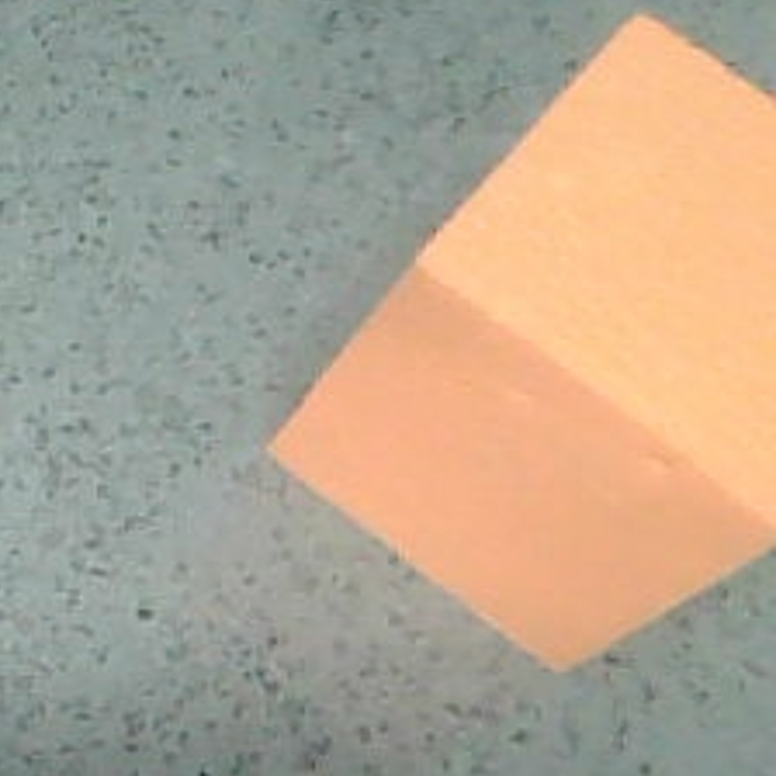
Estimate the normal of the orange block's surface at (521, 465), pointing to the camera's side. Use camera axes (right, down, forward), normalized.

x=-0.53, y=0.63, z=-0.57

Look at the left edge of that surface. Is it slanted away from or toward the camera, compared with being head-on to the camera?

Away.

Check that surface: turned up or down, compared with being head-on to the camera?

Down.

